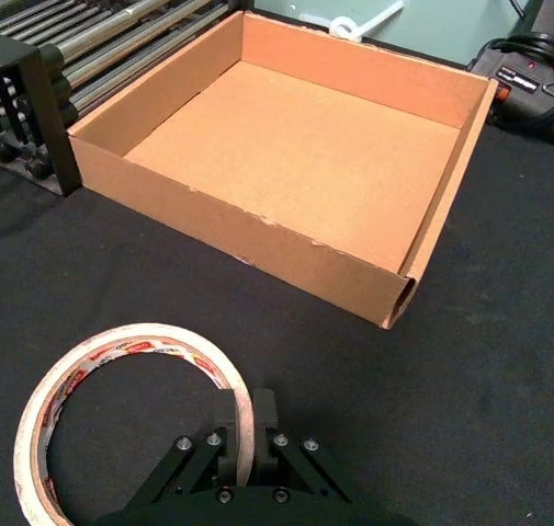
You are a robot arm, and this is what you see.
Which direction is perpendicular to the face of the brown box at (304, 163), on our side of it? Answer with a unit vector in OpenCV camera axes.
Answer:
(0.10, -0.63, -0.77)
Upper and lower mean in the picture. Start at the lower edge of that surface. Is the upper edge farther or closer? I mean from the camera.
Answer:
farther
